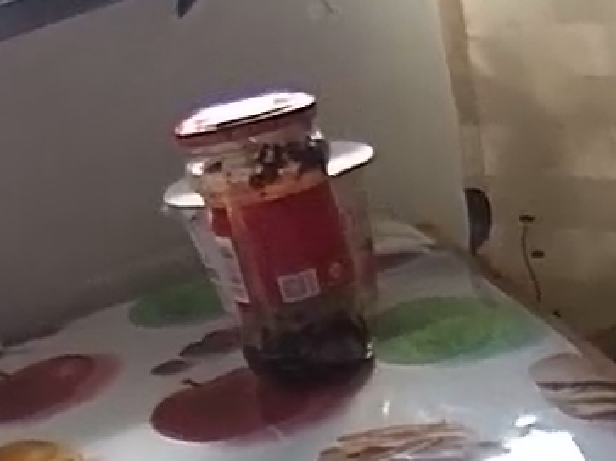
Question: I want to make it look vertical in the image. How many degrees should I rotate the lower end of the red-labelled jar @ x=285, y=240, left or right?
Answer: turn it 17 deg left

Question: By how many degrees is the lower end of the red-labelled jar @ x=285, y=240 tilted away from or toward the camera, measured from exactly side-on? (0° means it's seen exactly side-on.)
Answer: 15 deg away from the camera

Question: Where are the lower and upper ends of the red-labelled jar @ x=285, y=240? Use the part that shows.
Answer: x=328, y=385 and x=239, y=97

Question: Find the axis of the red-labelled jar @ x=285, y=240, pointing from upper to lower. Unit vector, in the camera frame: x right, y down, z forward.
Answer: x=0.25, y=0.93, z=0.26

